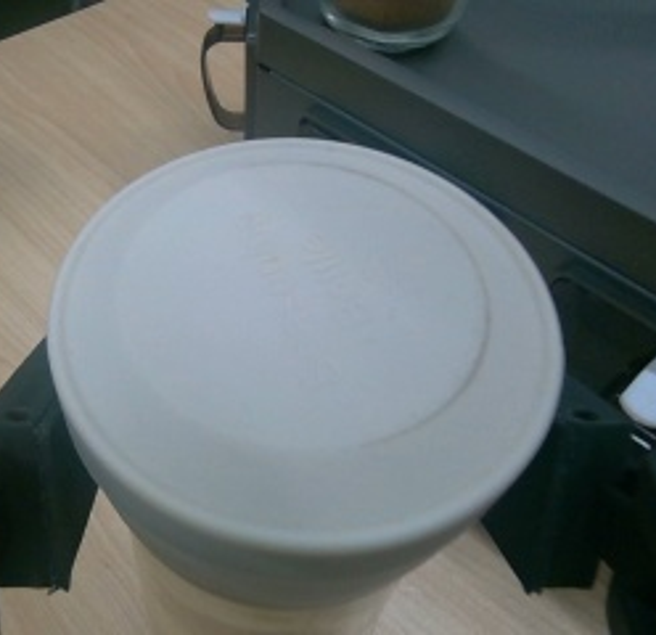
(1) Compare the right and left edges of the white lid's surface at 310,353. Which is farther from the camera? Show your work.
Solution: Normal (right, down, forward): [0.15, -0.58, -0.80]
Result: right
